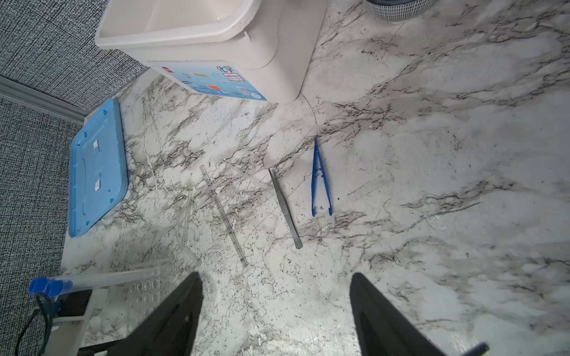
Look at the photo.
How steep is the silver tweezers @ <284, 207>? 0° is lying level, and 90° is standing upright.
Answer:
6°
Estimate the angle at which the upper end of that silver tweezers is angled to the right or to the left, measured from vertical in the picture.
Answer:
20° left
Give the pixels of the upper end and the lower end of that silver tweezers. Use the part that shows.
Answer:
<270, 168> and <299, 249>
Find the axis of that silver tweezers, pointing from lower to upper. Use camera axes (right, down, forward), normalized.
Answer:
(-0.37, -0.90, 0.25)
